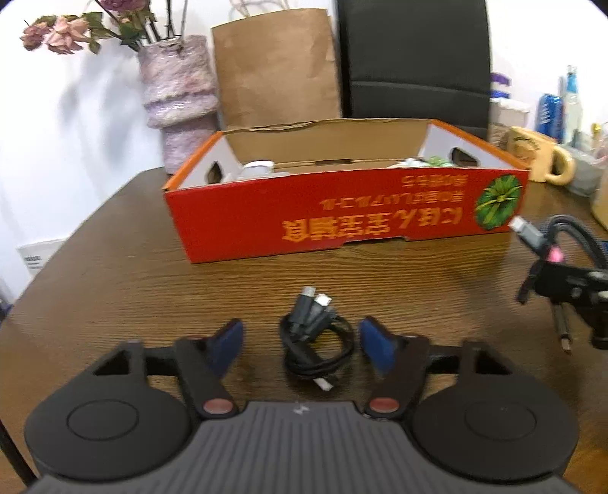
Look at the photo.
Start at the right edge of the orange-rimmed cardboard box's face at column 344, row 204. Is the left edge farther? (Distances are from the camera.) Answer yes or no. no
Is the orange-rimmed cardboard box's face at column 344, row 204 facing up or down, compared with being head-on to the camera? down
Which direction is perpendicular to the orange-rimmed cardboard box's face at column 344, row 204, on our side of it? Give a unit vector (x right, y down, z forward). [0.08, 0.62, -0.78]
